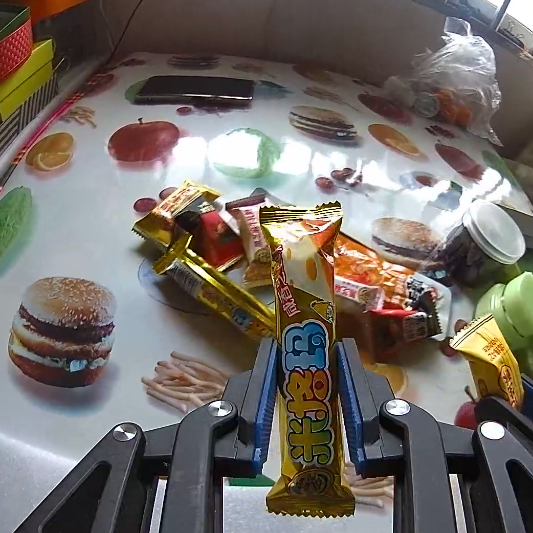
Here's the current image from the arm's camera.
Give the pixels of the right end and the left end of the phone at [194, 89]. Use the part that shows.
[253, 93] and [134, 90]

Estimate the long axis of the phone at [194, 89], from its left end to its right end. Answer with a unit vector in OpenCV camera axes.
(0.99, 0.04, 0.12)

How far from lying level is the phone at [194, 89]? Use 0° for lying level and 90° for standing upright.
1°

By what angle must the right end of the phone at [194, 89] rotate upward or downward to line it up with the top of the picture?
turn it up by 1°

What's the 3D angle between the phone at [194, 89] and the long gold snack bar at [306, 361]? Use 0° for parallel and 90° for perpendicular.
89°

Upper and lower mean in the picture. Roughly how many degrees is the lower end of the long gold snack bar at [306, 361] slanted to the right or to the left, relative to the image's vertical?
right by 3°

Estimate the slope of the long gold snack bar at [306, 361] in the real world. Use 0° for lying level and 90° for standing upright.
16°

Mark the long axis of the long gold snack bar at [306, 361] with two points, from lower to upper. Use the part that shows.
[315, 517] and [297, 203]

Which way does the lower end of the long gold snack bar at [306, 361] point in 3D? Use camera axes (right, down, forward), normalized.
(0.02, 0.95, -0.30)

